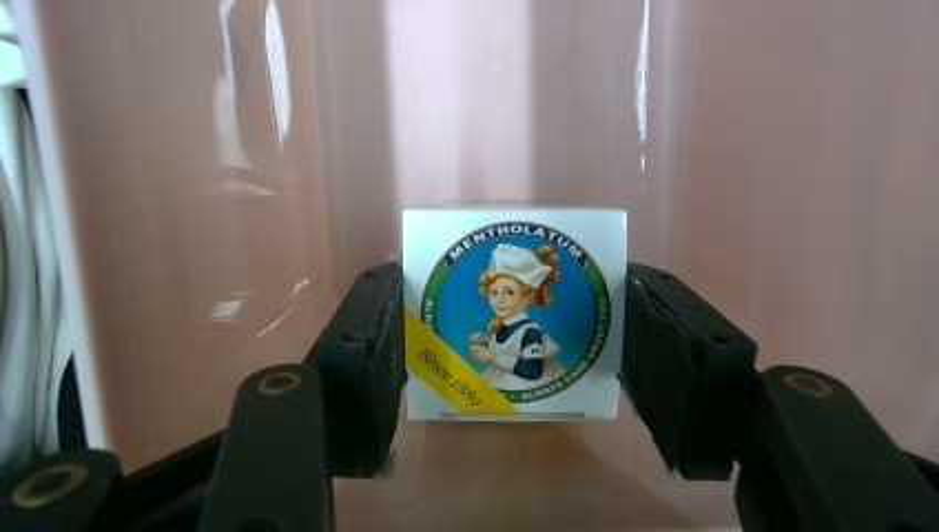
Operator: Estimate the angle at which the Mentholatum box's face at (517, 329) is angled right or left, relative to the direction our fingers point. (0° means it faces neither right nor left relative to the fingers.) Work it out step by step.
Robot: Normal (right, down, forward): [0.00, 0.11, -0.99]
Fingers: [-0.01, -0.31, 0.95]
Result: 1 deg left
